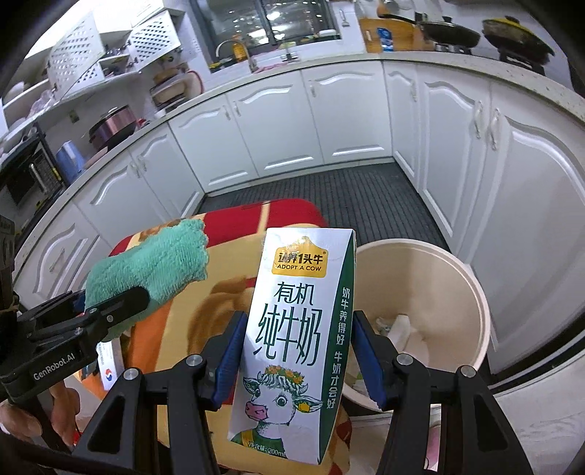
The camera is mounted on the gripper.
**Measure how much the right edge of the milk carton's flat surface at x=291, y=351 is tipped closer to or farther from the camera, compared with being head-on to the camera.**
closer by 11 deg

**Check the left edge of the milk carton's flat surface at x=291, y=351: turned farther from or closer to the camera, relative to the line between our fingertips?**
farther

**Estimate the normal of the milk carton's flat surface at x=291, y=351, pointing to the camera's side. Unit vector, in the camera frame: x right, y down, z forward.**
x=-0.19, y=-0.44, z=-0.88

